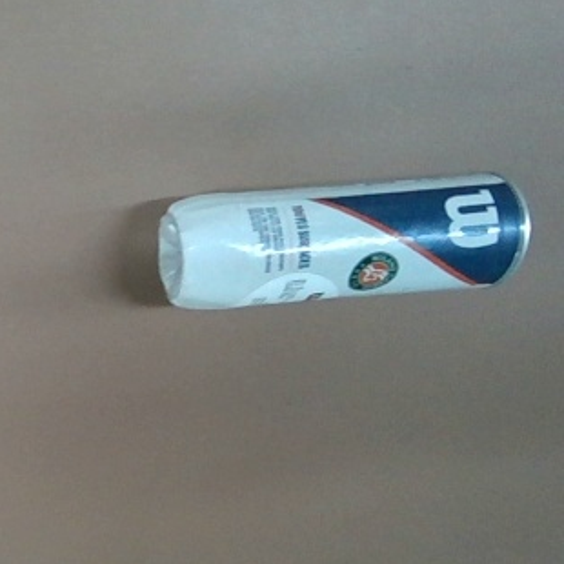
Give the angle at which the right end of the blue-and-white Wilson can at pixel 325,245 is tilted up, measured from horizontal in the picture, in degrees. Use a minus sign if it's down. 6
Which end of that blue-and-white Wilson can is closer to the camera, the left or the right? left
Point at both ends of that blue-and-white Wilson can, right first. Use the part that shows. 528,224 and 159,263
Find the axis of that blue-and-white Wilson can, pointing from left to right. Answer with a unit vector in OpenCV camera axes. [0.92, -0.09, 0.38]
